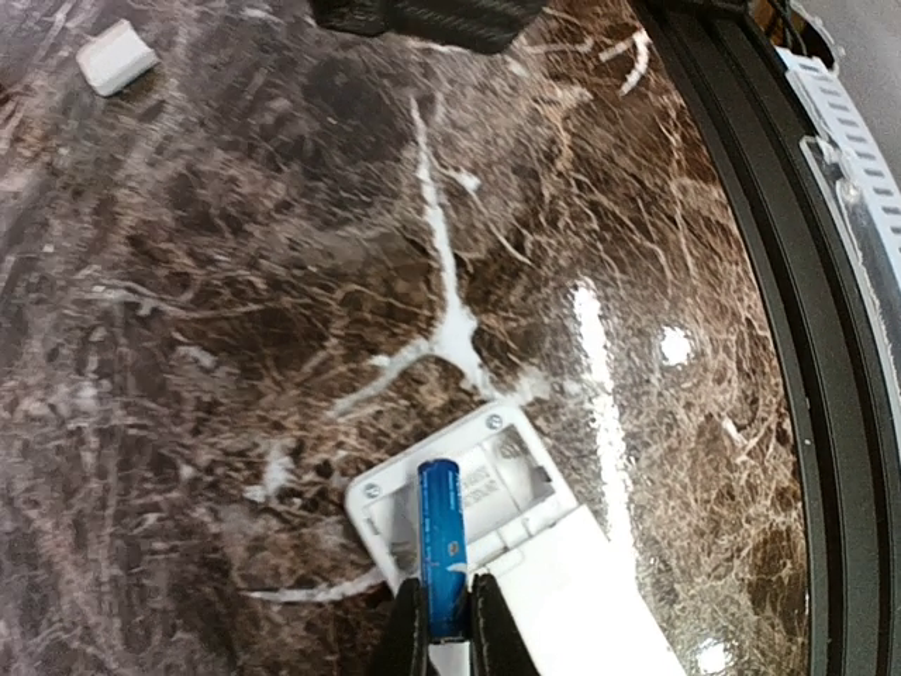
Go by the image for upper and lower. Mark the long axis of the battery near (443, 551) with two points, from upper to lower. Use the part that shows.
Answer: (439, 459) and (447, 642)
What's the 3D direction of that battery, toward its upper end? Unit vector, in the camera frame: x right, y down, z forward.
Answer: [-0.05, -0.76, 0.65]
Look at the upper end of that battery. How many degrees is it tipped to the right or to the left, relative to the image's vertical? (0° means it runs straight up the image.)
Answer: Left by 2°
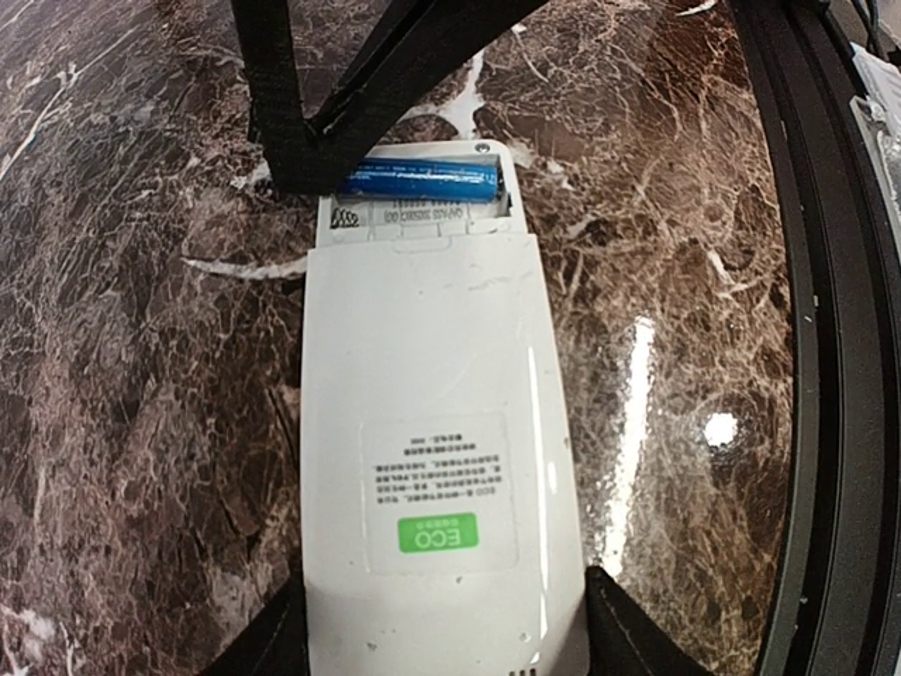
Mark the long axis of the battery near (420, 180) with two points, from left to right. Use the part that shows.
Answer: (340, 177) and (500, 186)
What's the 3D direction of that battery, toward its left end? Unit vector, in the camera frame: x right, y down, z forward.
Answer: [-1.00, -0.07, -0.01]
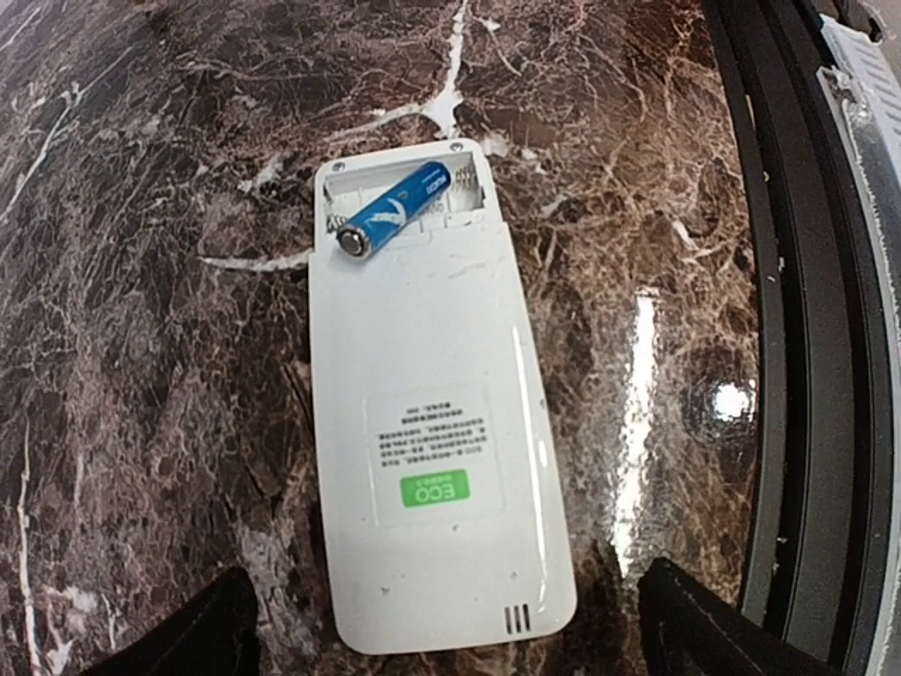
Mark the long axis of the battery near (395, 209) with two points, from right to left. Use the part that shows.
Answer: (447, 168) and (344, 250)
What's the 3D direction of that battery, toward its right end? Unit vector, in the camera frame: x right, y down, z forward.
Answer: [0.51, -0.63, 0.58]
